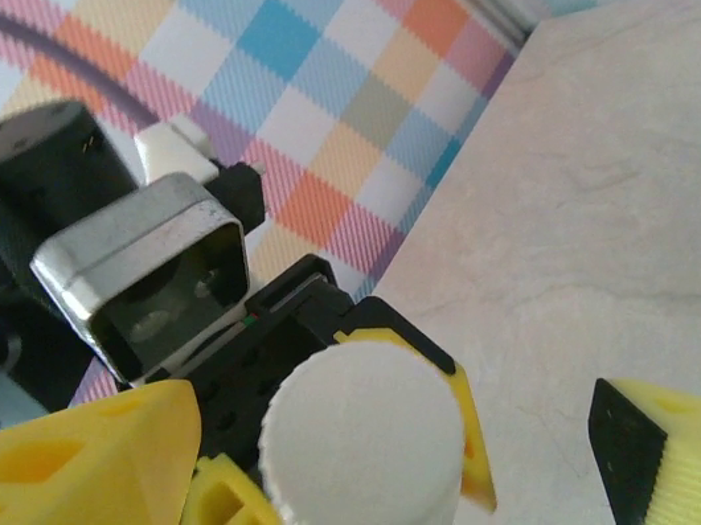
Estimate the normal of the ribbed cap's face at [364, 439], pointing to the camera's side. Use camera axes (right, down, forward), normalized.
[-0.07, -0.56, -0.82]
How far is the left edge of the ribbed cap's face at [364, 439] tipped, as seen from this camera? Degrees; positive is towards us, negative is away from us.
-3
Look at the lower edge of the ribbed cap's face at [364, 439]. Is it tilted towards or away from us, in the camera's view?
towards
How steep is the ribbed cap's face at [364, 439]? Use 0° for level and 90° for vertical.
49 degrees
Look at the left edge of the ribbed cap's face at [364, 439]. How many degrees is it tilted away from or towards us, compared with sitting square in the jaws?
0 degrees
